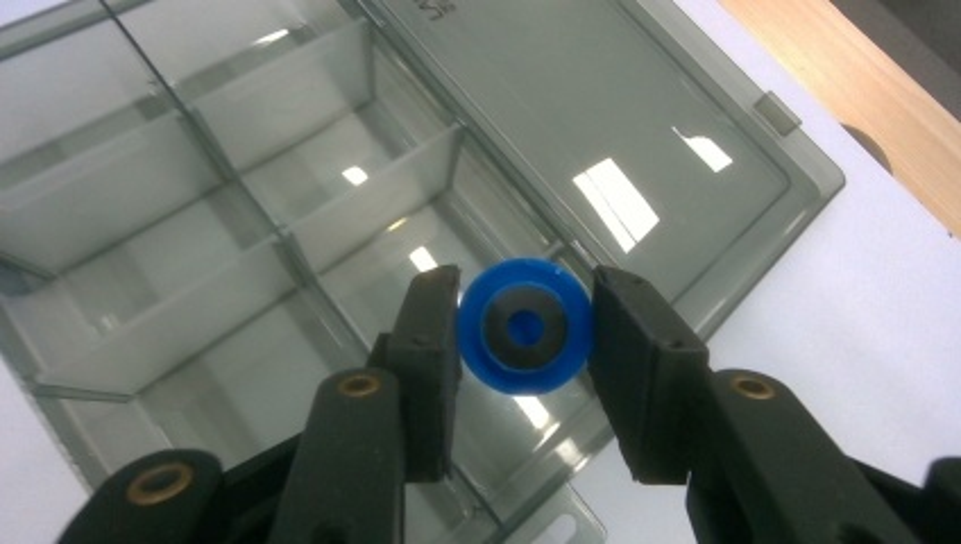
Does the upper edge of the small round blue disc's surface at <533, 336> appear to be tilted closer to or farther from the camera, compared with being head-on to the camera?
closer
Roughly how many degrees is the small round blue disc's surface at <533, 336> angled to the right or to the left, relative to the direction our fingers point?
9° right
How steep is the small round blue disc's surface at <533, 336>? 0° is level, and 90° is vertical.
23°
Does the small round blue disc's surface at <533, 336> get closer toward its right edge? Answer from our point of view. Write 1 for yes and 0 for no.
0
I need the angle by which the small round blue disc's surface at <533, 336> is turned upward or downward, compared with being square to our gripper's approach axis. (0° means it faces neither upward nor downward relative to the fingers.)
13° up
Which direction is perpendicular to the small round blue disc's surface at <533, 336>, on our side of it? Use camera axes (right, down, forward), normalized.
[0.16, 0.09, -0.98]
